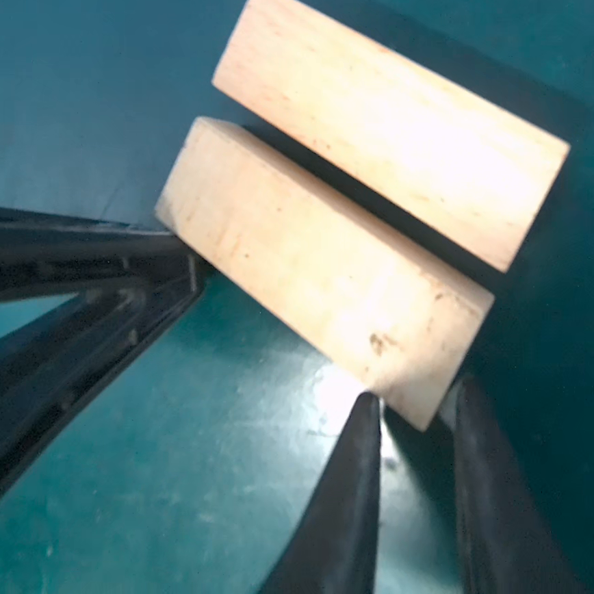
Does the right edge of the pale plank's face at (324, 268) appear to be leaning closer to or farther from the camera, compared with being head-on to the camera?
closer to the camera
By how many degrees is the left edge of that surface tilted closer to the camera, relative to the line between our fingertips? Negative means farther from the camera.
-17
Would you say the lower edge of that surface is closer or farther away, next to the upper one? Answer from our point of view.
farther away
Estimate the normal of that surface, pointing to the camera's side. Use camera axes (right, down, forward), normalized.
(-0.50, 0.19, -0.84)
